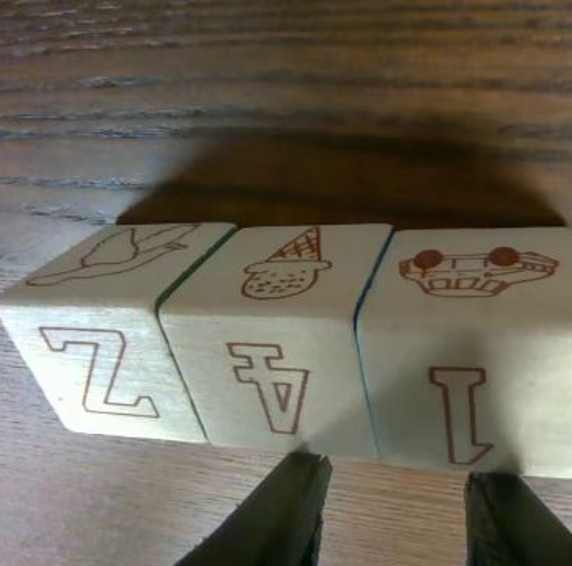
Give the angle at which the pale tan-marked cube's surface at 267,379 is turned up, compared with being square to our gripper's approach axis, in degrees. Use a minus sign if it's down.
-6
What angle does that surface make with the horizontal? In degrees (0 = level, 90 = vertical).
0 degrees
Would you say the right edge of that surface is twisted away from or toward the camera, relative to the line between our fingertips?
toward
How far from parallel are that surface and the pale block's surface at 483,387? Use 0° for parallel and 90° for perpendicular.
1 degree
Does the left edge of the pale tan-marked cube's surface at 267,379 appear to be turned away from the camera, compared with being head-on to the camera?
yes
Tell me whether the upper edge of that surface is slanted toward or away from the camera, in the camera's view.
toward
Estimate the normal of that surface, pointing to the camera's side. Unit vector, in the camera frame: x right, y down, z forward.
x=-0.36, y=0.50, z=-0.79
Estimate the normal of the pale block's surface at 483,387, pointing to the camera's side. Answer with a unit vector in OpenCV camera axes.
x=-0.35, y=0.50, z=-0.79
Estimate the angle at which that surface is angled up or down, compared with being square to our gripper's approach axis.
down by 6 degrees
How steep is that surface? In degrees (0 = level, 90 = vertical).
1 degree
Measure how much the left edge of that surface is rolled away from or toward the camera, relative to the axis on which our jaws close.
away by 10 degrees
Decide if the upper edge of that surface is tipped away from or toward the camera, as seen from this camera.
toward
